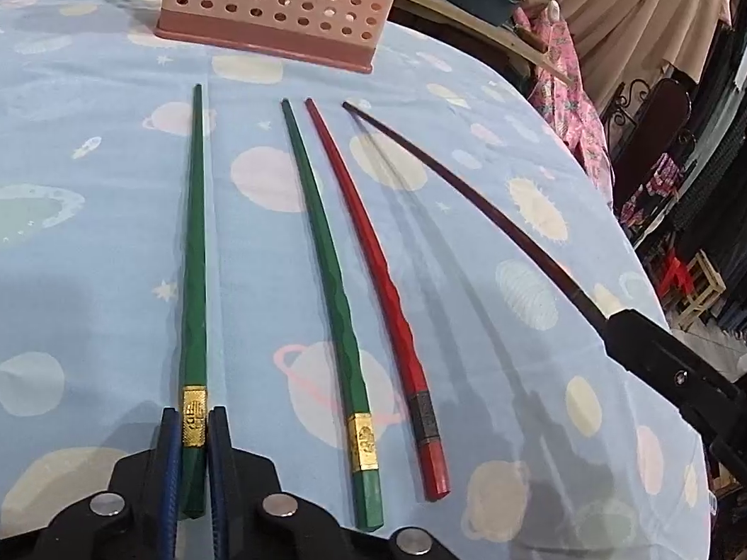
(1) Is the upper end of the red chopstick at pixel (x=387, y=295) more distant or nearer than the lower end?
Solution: more distant
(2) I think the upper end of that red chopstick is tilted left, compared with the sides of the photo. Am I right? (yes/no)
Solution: yes
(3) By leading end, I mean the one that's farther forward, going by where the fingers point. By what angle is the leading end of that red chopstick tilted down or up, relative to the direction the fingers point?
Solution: 41° up
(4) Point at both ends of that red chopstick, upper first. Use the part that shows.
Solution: (x=307, y=99) and (x=439, y=499)
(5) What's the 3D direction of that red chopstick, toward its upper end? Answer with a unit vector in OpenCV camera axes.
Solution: [-0.27, -0.80, 0.54]
